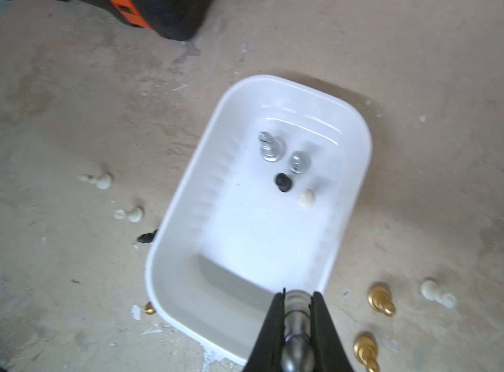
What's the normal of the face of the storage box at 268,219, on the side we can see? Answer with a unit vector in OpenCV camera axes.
(-0.28, -0.16, -0.95)
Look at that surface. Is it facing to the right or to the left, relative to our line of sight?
Left
